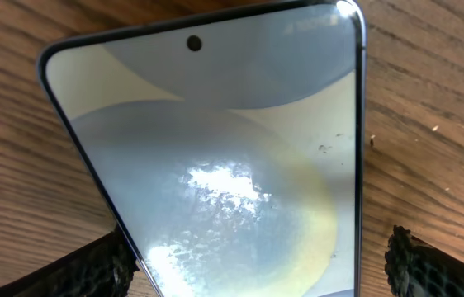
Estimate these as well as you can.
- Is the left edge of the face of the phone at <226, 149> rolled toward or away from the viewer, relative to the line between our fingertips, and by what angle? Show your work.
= Normal (right, down, forward): (-0.05, 0.46, -0.89)
Line between the fingertips: (0.99, 0.01, -0.12)
Result: Toward by 4 degrees
